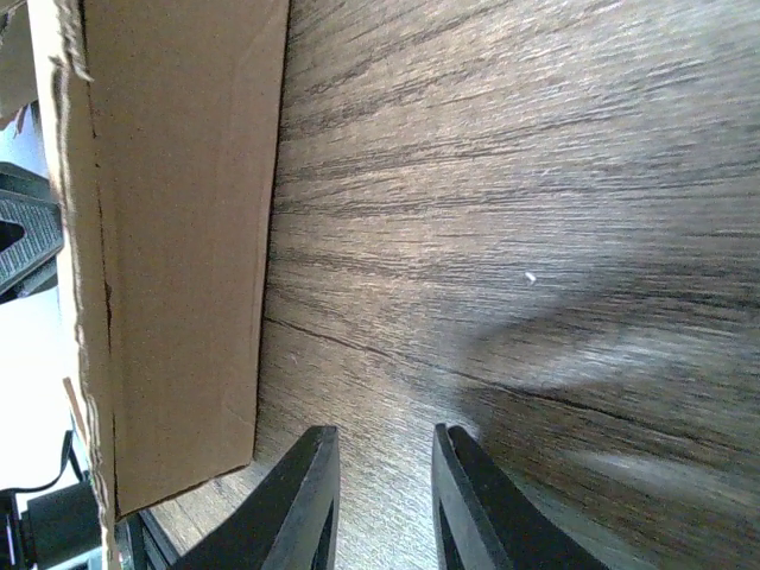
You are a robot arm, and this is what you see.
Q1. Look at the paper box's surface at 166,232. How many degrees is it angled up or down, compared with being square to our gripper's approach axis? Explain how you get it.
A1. Normal (right, down, forward): x=0.70, y=0.34, z=-0.63
Fingers: x=0.01, y=-0.42, z=0.91
Result: 3° down

